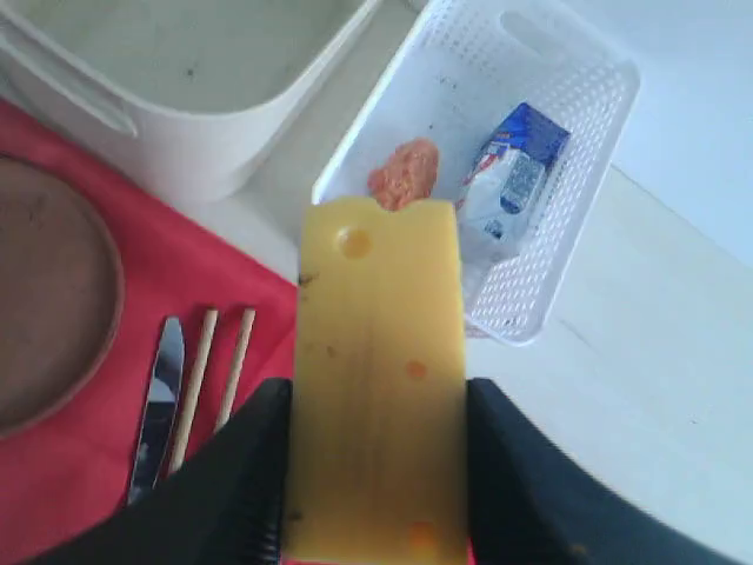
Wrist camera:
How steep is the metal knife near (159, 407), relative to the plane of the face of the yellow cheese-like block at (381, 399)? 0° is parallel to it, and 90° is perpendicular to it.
5°
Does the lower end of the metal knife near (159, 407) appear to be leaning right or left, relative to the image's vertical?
left
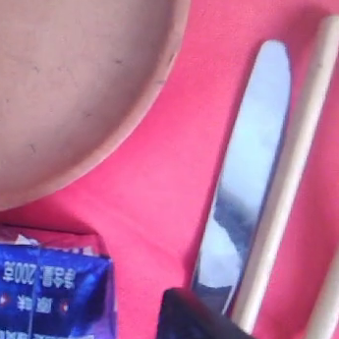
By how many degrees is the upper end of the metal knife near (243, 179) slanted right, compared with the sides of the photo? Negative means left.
15
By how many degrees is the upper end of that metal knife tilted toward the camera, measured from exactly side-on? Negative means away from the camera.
-3
